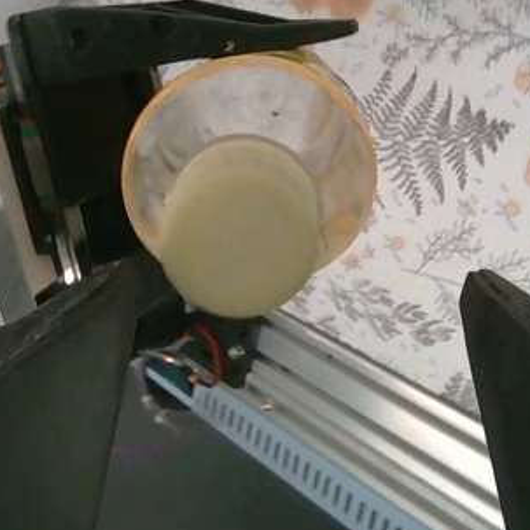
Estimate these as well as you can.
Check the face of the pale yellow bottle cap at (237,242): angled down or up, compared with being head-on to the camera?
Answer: Down.
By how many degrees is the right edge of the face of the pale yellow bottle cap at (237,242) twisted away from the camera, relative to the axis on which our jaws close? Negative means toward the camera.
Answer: -3
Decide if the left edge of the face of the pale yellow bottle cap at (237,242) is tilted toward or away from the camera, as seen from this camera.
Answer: Away.
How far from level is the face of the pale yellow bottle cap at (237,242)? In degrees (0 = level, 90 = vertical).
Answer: 39 degrees.
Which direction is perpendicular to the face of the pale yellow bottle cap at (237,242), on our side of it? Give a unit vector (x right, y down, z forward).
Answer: x=-0.11, y=0.35, z=-0.93
